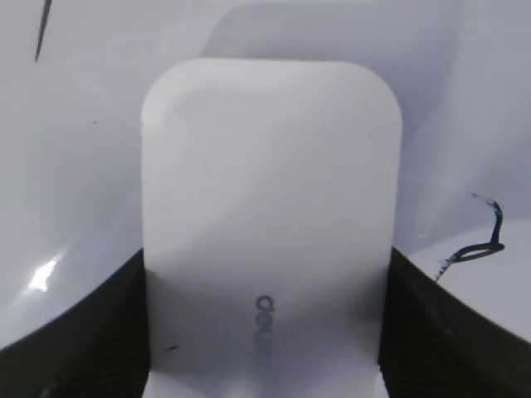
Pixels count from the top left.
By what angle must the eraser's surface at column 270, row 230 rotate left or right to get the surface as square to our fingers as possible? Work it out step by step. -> Normal (right, down, forward): (0.01, 0.24, -0.97)
Fingers: (-0.02, -0.45, 0.89)
Result: Turn it right by 1 degree.
